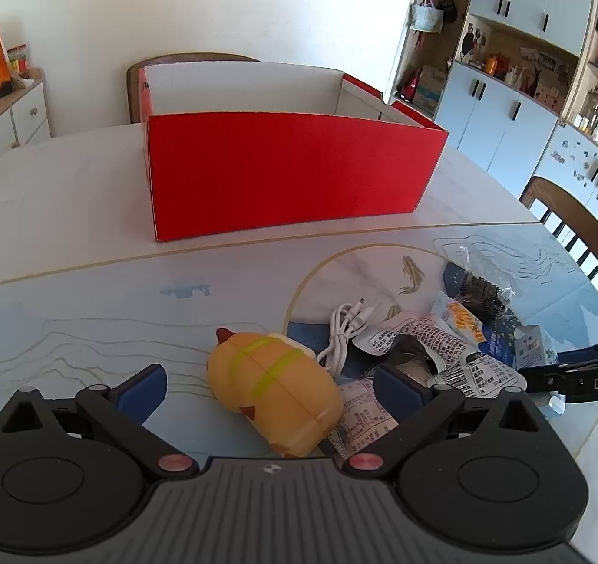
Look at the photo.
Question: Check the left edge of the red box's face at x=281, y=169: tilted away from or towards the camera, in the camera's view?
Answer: Towards the camera

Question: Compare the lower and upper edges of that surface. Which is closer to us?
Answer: The upper edge

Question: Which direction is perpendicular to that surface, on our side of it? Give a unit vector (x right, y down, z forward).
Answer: (0.39, 0.76, -0.52)

